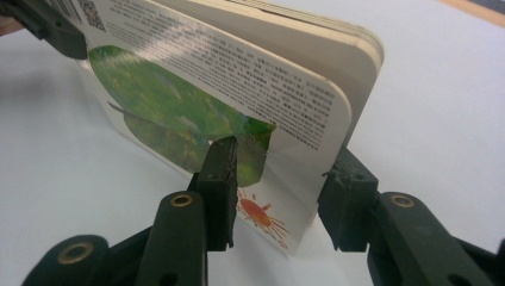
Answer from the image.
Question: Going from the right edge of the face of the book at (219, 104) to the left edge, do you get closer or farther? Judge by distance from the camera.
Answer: farther

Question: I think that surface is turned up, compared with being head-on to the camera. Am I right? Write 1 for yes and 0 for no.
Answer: 0

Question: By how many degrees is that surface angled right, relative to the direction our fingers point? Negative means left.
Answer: -39

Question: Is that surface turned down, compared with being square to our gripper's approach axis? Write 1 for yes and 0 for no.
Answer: 1

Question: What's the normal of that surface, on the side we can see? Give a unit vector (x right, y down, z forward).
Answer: x=-0.59, y=0.56, z=-0.59

